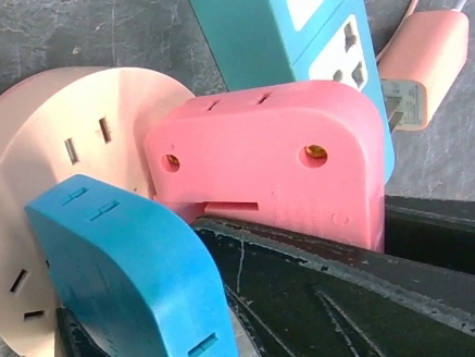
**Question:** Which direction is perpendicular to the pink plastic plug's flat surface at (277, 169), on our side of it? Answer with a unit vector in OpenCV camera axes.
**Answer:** [-0.34, 0.48, -0.81]

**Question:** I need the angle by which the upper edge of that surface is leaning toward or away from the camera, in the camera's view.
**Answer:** 29° toward

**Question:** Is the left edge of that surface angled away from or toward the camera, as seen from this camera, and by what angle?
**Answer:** 19° away

